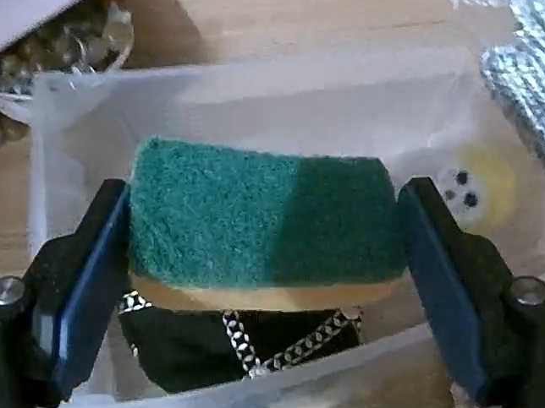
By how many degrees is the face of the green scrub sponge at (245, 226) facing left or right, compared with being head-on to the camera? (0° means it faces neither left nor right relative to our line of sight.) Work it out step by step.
Normal (right, down, forward): (0.22, -0.37, -0.90)
Result: 11° right
